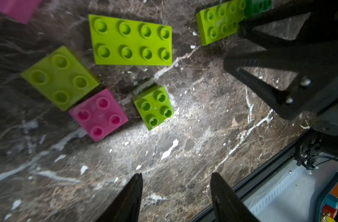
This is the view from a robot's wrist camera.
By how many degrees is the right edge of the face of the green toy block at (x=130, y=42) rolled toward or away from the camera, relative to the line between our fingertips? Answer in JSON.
{"direction": "away", "degrees": 25}
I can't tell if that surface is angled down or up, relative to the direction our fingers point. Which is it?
Up
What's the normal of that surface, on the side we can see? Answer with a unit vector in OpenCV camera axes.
x=0.38, y=0.25, z=-0.89
